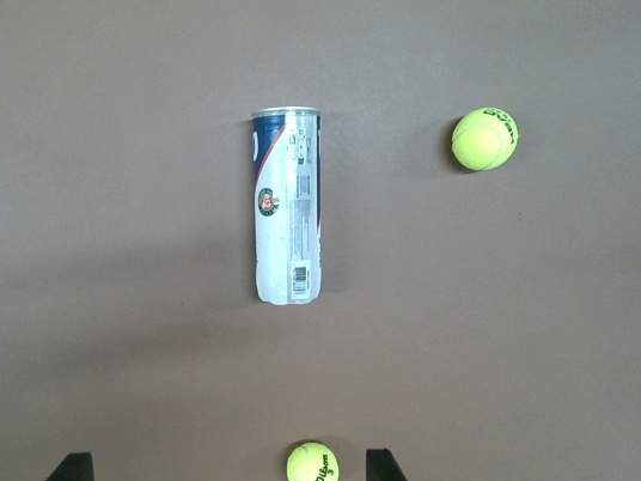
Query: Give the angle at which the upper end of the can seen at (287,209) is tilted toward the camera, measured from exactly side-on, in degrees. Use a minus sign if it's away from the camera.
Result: 5
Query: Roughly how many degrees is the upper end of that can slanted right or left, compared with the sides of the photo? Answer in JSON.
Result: {"direction": "left", "degrees": 1}
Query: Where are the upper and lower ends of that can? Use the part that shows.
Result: (285,107) and (288,304)
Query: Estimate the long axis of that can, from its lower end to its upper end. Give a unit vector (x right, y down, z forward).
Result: x=-0.01, y=-0.99, z=-0.15
